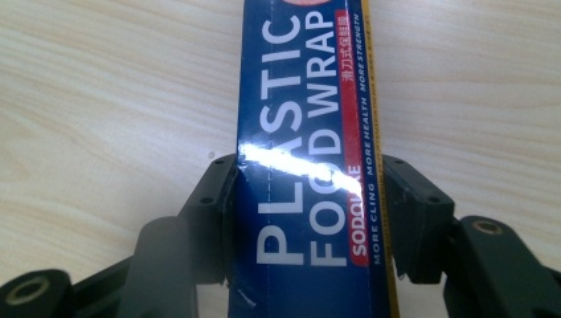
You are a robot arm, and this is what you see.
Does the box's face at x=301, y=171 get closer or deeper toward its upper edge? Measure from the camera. deeper
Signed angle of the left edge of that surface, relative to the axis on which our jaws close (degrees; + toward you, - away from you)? -12
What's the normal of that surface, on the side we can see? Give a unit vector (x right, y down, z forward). x=-0.19, y=-0.35, z=-0.92
